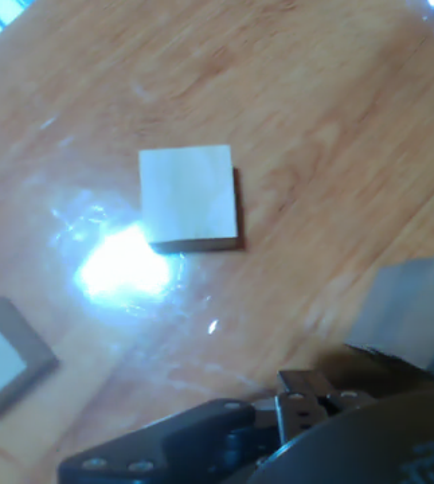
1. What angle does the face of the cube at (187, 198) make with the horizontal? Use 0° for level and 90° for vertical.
1°.
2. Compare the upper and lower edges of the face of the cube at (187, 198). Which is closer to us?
Lower.
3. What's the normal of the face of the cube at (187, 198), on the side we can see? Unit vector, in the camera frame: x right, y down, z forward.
(0.03, -0.13, -0.99)
